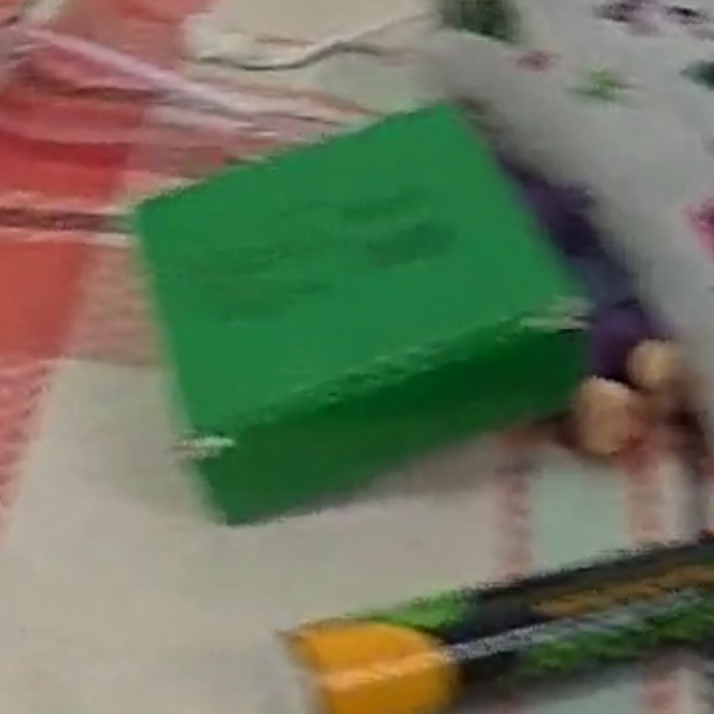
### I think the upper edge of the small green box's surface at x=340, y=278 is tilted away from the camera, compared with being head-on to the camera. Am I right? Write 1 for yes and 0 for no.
1

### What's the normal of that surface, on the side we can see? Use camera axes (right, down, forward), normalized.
(-0.22, -0.70, -0.68)

